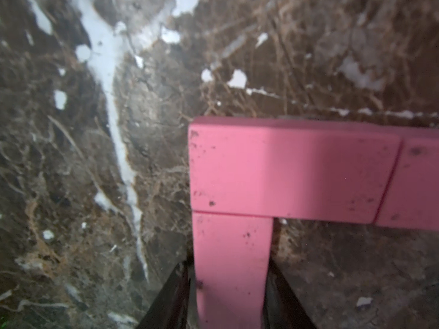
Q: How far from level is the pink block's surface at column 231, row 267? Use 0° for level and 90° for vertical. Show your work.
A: Normal (right, down, forward): x=-0.08, y=0.41, z=-0.91
Up: x=-0.10, y=0.41, z=-0.91
Result: 1°
